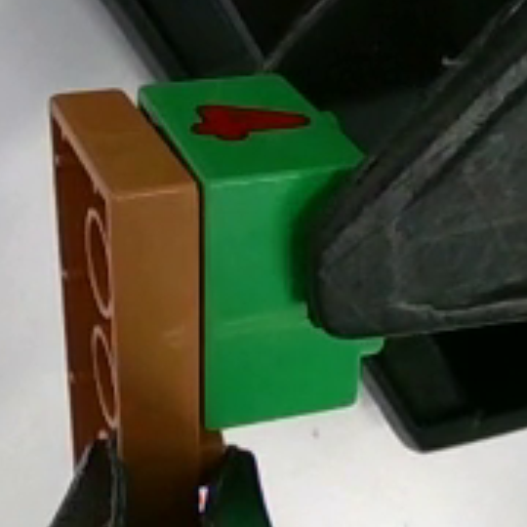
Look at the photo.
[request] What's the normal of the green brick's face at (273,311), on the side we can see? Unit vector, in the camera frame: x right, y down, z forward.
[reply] x=0.32, y=0.44, z=-0.84
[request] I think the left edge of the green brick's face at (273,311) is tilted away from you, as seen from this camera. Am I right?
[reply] No.
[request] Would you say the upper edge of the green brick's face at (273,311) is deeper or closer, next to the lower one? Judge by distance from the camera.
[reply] Closer.
